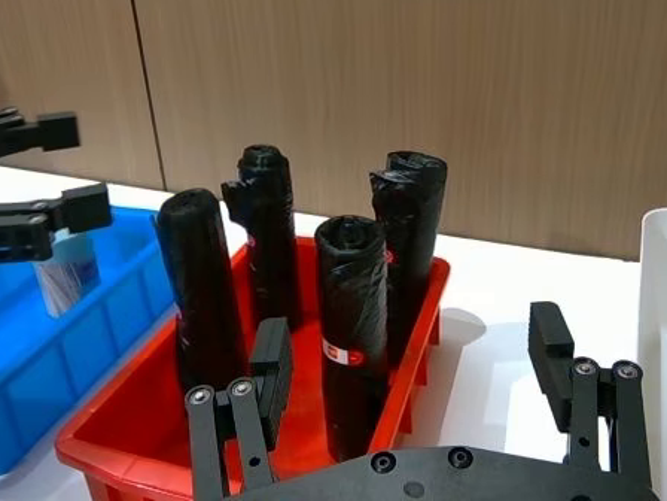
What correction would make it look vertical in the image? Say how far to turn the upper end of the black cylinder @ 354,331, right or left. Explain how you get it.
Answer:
Ends: upper 350,217; lower 358,459
Result: turn it 2 degrees right
